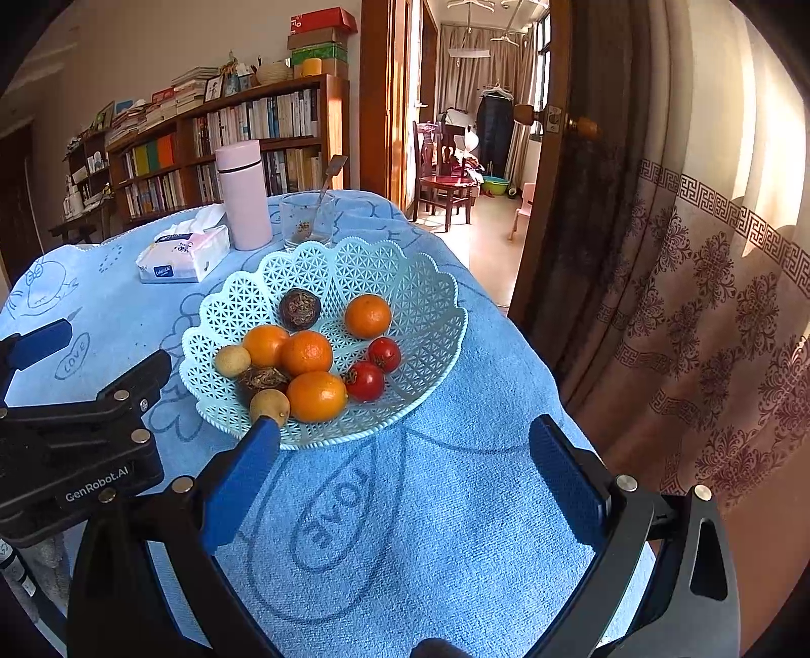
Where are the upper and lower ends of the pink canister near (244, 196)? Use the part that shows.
(238, 142) and (253, 249)

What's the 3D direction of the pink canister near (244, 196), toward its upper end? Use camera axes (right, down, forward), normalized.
(0.08, -0.72, -0.68)

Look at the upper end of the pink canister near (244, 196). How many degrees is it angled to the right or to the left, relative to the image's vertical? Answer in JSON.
{"direction": "left", "degrees": 8}

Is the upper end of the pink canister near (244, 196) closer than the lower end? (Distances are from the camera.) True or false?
true

